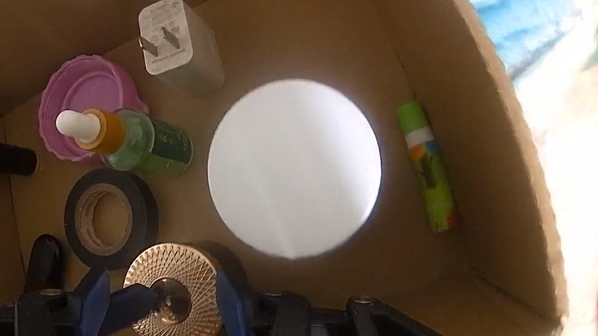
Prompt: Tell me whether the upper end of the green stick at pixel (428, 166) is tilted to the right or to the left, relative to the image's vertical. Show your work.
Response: Ends: upper (406, 102); lower (445, 231)
Result: To the left

